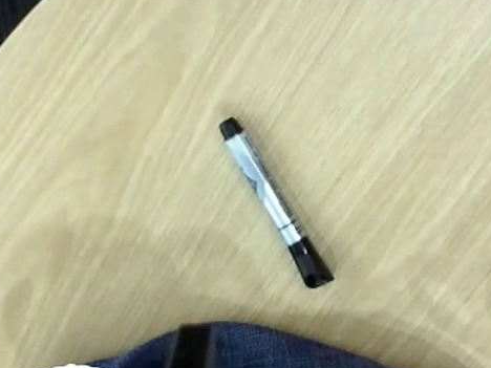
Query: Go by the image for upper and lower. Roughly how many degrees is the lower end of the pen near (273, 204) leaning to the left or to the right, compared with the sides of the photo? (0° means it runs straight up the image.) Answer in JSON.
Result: {"direction": "right", "degrees": 31}
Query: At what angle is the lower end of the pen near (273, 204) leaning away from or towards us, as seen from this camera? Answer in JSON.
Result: {"direction": "away", "degrees": 5}
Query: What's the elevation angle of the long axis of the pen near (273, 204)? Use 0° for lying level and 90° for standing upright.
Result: 0°
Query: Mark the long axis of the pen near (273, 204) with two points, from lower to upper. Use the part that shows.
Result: (323, 285) and (223, 121)
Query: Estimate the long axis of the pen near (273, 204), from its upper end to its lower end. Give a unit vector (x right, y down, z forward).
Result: x=0.52, y=0.85, z=0.05
